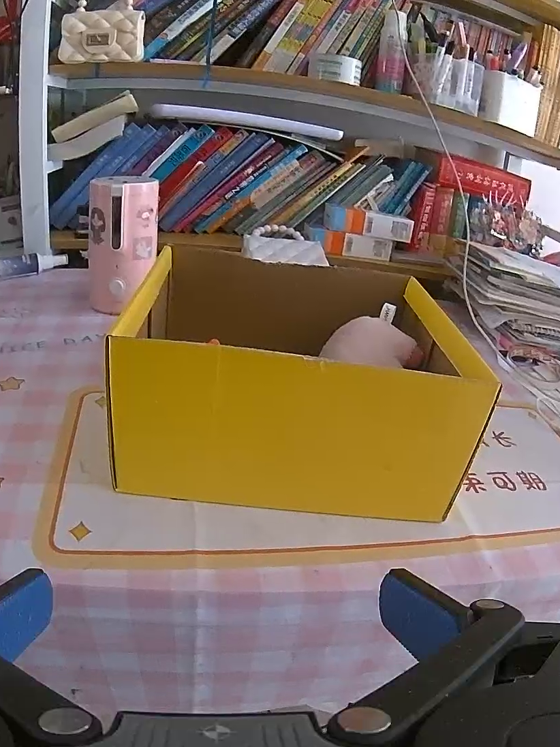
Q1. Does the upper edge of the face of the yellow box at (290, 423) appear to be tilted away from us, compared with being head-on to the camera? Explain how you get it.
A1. Normal (right, down, forward): (0.04, 0.48, -0.88)
Result: No

